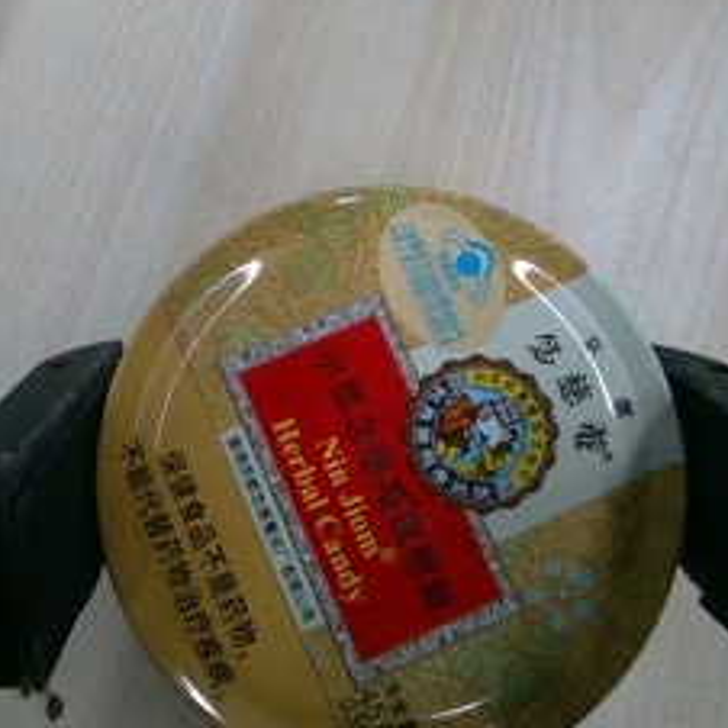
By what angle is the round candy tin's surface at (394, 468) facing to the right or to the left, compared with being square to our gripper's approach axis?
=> 0°
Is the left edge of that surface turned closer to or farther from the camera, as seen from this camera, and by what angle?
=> 7° closer to the camera
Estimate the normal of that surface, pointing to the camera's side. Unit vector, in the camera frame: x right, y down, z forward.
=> (0.07, -0.10, -0.99)
